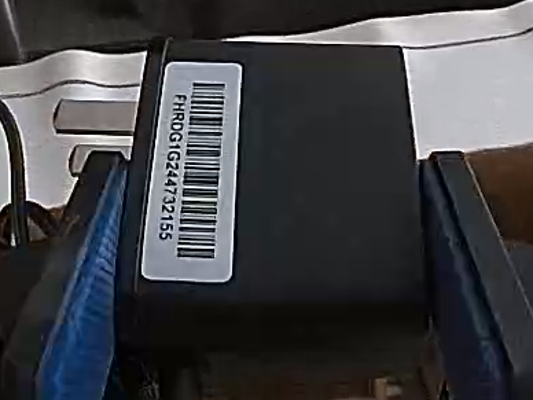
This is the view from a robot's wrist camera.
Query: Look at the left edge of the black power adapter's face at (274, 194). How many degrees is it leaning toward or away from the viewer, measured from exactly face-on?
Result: 4° toward
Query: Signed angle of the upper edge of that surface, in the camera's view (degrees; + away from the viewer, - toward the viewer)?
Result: 29
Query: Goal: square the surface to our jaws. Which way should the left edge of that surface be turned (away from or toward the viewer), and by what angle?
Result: Turn it 3° away from the viewer
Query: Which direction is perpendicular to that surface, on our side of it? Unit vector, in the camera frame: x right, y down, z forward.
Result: x=0.05, y=-0.48, z=-0.88
